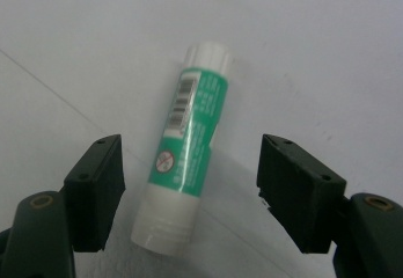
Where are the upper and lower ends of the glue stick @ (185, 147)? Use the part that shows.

(214, 43) and (156, 252)

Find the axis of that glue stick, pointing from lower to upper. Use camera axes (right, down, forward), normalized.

x=0.25, y=-0.95, z=0.20

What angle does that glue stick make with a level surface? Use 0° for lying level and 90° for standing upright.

0°

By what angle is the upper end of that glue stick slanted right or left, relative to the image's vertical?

right by 15°

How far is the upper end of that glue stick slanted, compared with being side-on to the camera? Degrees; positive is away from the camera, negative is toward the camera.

10

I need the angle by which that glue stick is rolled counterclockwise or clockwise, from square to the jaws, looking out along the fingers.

clockwise by 18°

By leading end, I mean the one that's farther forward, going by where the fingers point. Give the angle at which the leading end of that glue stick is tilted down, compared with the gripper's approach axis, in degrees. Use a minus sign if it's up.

-62

